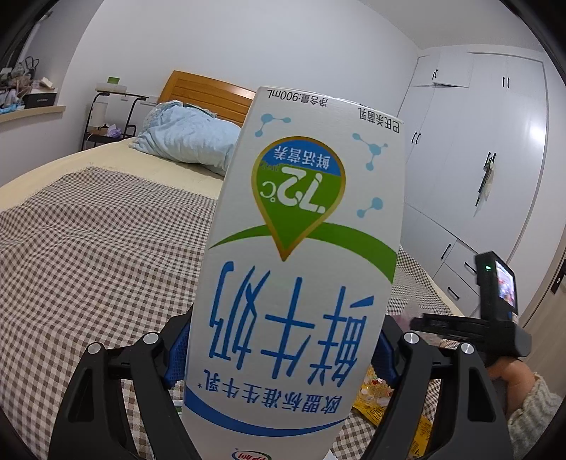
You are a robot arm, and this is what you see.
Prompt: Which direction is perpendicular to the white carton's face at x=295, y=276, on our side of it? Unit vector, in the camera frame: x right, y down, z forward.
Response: (-0.01, -0.17, -0.99)

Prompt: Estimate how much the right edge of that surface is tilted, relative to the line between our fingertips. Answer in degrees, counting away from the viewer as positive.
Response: -2

